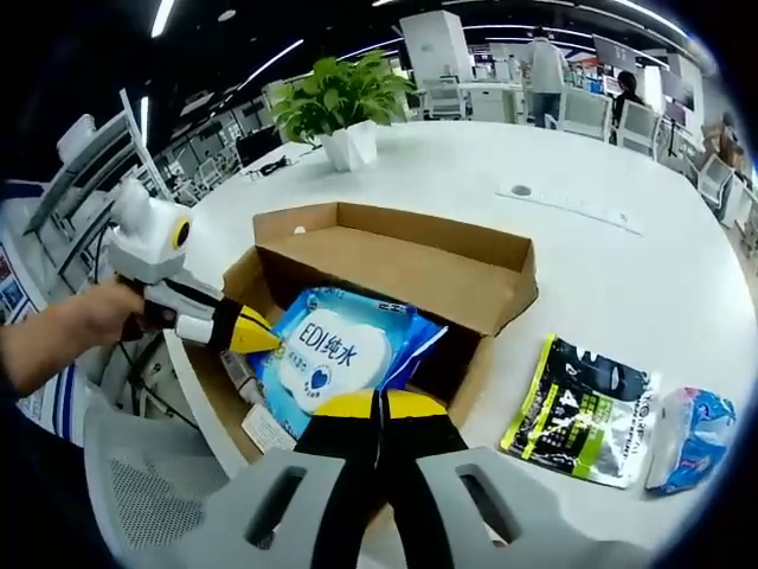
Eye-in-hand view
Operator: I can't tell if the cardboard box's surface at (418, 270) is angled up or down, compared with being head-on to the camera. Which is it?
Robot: up
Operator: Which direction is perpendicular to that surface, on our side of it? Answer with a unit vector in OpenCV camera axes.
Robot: [0.06, -0.91, -0.41]
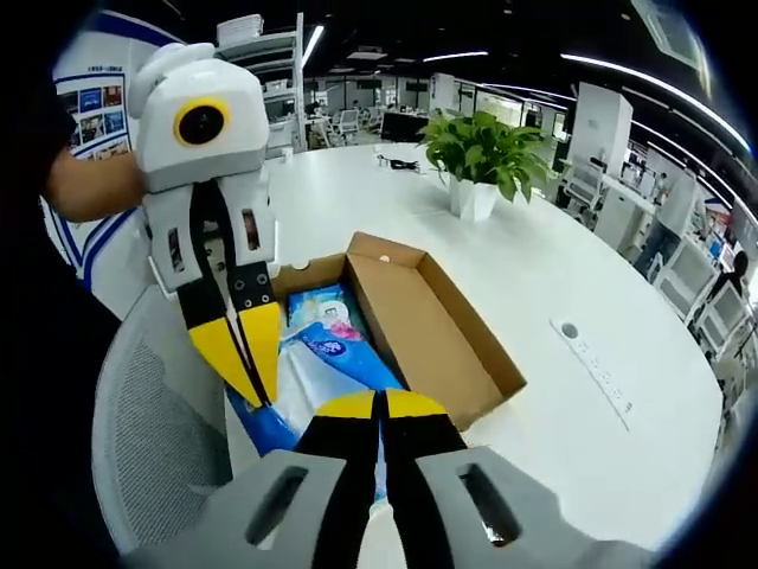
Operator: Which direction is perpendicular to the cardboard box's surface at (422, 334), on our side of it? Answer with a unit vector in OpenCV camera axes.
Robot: [0.45, -0.76, -0.48]
